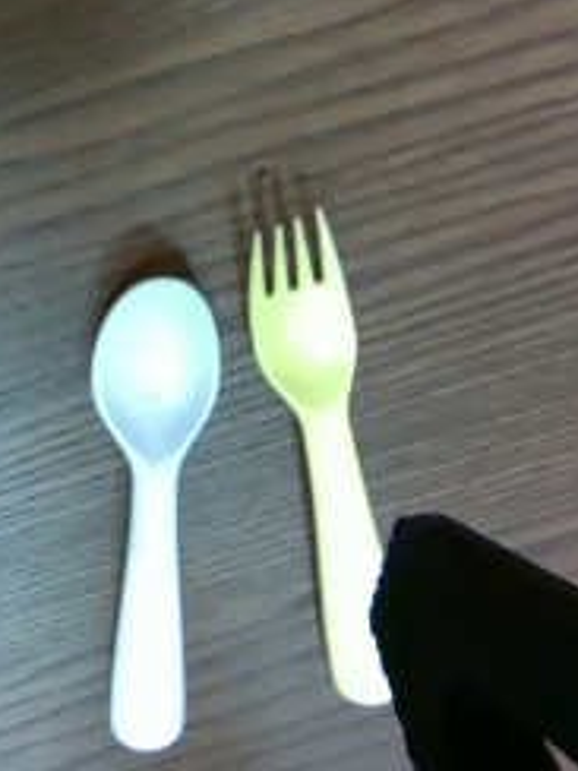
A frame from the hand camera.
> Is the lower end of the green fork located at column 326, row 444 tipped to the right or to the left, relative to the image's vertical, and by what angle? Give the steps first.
Ends: lower column 370, row 703; upper column 286, row 214
Result: 10 degrees right
